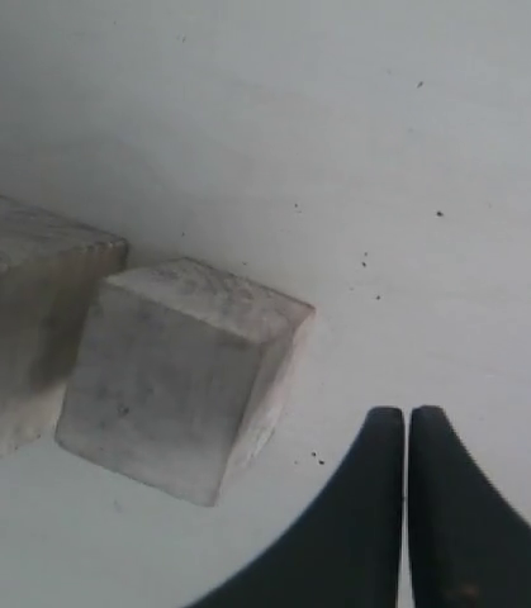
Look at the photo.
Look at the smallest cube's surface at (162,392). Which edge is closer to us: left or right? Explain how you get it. Normal (right, down, forward): [-0.32, 0.20, -0.93]
Result: Right
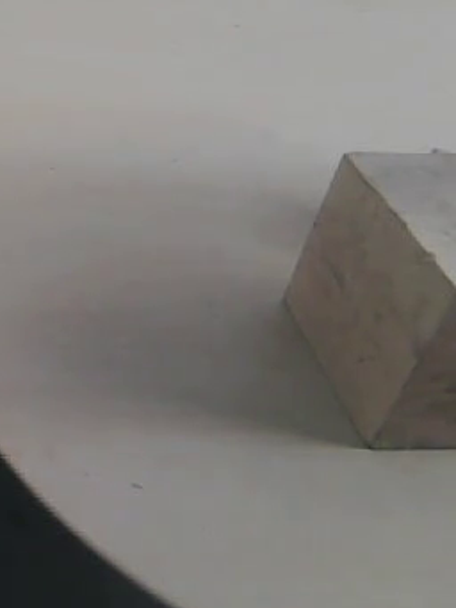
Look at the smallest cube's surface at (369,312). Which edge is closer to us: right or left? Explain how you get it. Normal (right, down, forward): [-0.92, 0.00, -0.40]
Result: Right
